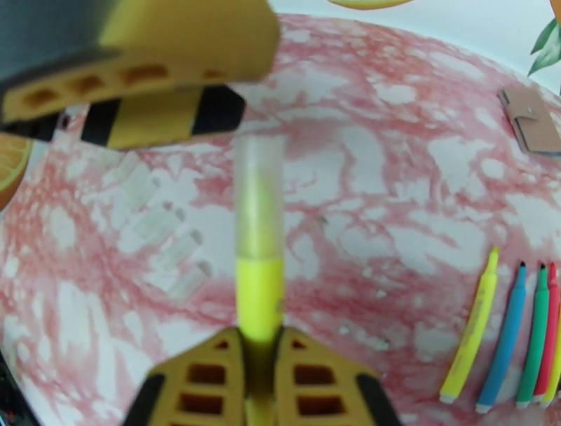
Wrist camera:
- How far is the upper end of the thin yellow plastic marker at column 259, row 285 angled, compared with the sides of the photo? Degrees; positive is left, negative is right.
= 1
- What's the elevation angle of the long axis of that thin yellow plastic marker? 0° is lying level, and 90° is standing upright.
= 28 degrees
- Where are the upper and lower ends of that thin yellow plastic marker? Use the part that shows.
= column 258, row 138 and column 261, row 425
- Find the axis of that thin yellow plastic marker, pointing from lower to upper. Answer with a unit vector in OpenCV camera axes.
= [-0.01, -1.00, -0.01]
